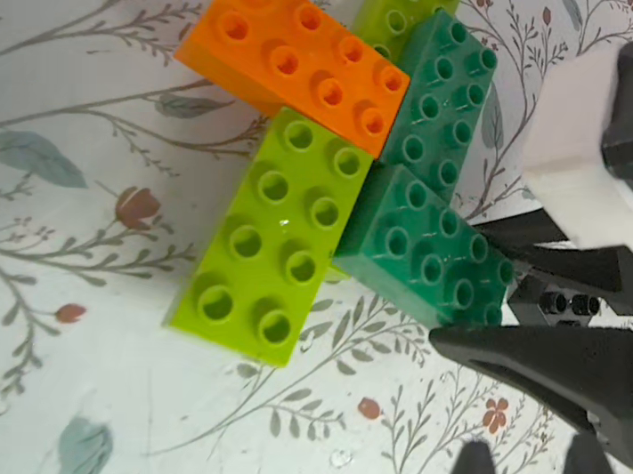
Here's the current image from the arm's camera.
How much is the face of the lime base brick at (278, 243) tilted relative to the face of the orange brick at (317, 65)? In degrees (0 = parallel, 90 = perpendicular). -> 6°.
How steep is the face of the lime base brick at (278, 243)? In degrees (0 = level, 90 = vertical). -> 10°.
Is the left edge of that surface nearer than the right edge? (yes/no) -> Yes.
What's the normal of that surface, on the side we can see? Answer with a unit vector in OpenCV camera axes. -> x=0.26, y=-0.11, z=-0.96
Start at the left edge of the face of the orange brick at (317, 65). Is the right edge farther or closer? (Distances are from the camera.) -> Farther.
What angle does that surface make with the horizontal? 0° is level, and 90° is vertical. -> 5°.
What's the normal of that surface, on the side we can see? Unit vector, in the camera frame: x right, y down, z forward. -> x=0.35, y=-0.04, z=-0.94
